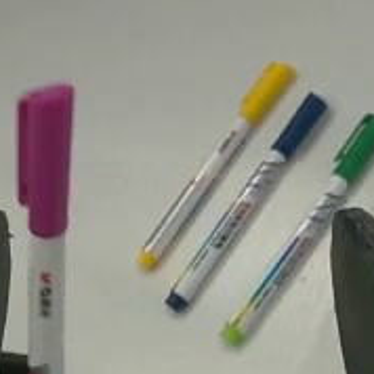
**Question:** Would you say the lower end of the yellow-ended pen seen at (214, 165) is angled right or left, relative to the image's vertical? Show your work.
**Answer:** Ends: lower (142, 267); upper (286, 64)
Result: Left

